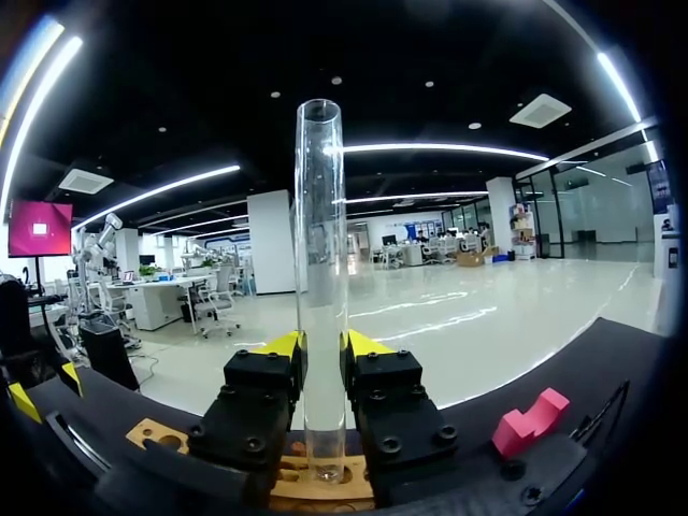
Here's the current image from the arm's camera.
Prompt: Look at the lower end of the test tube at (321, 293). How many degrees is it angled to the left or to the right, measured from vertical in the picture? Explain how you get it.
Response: Ends: lower (327, 482); upper (320, 99)
Result: 1 degree right

